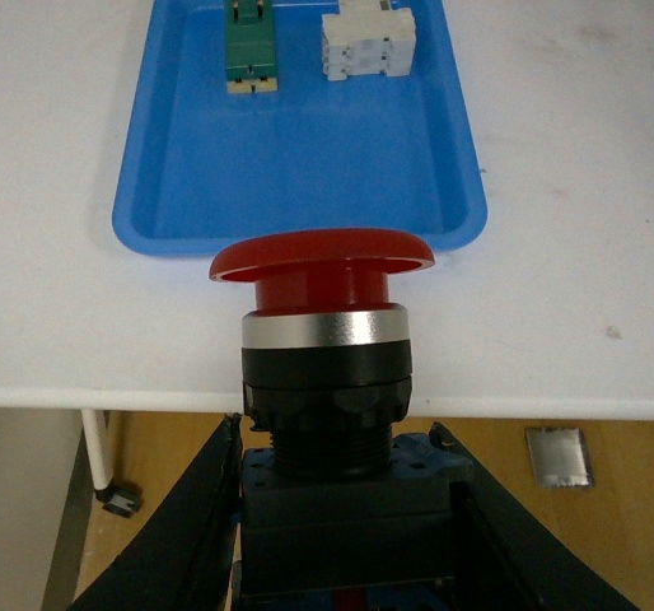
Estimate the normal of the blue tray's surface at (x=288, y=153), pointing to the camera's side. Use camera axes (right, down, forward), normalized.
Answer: (0.03, -0.45, -0.89)
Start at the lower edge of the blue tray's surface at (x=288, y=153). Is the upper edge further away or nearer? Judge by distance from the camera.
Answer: further away
